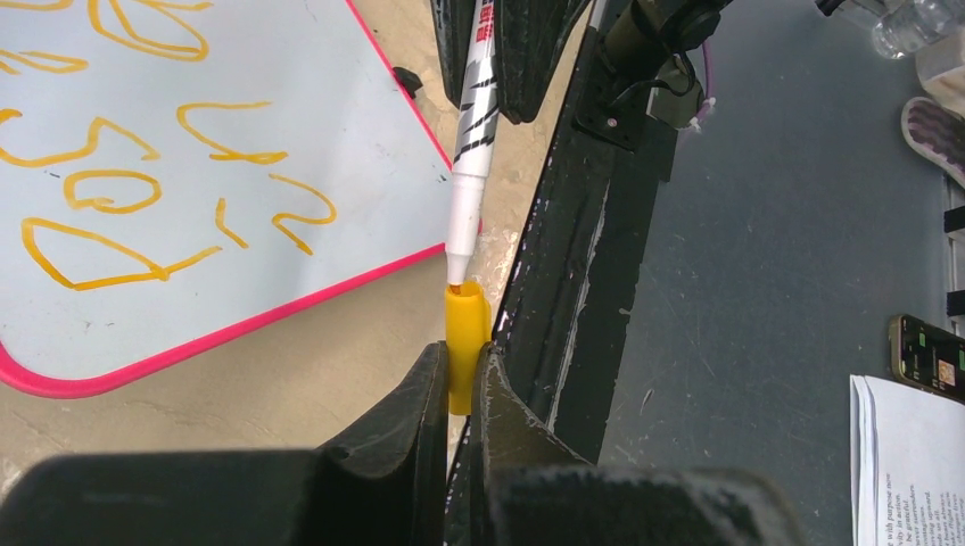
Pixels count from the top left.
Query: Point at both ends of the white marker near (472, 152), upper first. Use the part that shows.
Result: (490, 0) and (457, 286)
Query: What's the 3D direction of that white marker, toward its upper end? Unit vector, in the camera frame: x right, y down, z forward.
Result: [0.12, -0.97, -0.23]
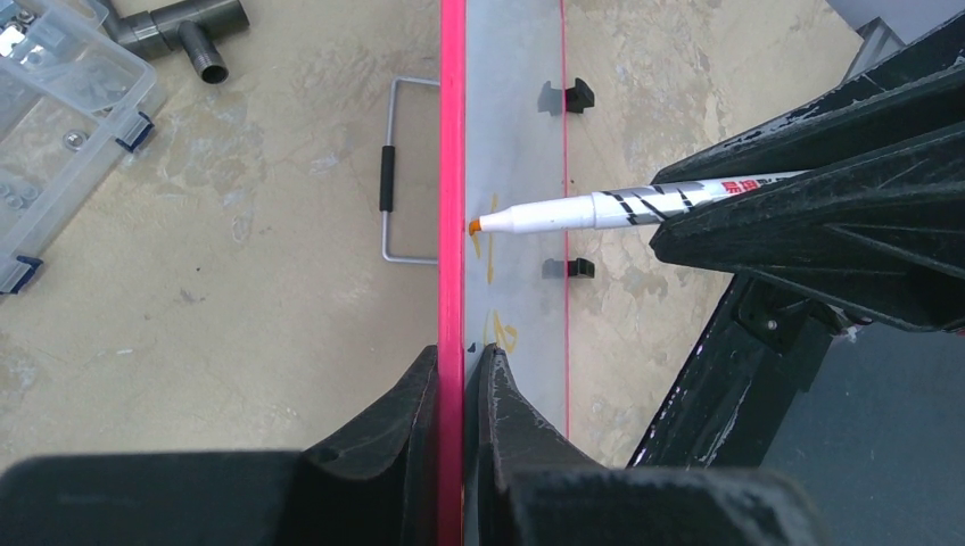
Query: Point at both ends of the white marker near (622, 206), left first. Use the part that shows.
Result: (469, 229) and (804, 178)
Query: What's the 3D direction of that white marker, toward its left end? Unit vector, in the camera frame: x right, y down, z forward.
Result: [-0.98, 0.14, 0.16]
